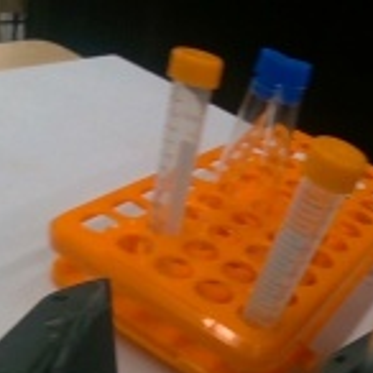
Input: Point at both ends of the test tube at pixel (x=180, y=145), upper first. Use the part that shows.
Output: (x=199, y=50) and (x=163, y=233)
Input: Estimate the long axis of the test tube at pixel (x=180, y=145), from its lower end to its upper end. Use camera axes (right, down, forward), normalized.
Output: (0.20, -0.90, -0.39)
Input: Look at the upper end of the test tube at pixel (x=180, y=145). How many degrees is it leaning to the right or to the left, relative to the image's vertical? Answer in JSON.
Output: {"direction": "right", "degrees": 11}
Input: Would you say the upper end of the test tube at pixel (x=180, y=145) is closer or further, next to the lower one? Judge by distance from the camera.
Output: Closer
